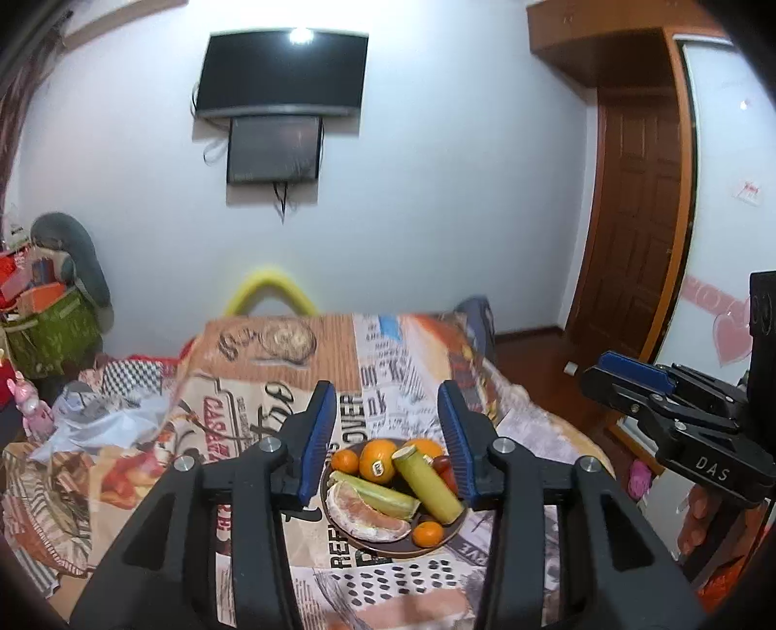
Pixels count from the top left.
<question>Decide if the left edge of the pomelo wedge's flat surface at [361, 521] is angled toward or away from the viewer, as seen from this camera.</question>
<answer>toward the viewer</answer>
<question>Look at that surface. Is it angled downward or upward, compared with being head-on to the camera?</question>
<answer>upward</answer>
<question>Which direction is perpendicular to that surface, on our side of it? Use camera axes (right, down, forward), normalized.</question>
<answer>(0.40, -0.78, -0.47)</answer>
